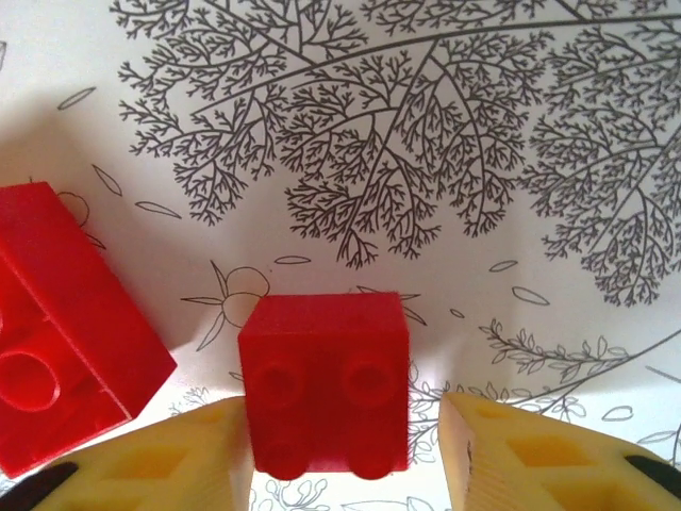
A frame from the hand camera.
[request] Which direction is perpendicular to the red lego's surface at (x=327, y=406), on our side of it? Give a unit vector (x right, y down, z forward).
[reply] x=-0.05, y=0.24, z=-0.97
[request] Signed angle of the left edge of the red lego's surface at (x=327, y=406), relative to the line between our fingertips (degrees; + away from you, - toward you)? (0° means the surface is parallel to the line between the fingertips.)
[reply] 3
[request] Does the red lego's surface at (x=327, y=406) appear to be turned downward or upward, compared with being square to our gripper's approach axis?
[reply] Up
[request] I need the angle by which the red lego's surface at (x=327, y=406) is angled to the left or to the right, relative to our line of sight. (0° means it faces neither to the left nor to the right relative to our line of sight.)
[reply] 5° left
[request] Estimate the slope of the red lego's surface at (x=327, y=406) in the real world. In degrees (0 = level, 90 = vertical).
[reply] 2°
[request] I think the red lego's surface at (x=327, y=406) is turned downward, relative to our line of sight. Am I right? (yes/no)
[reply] Yes
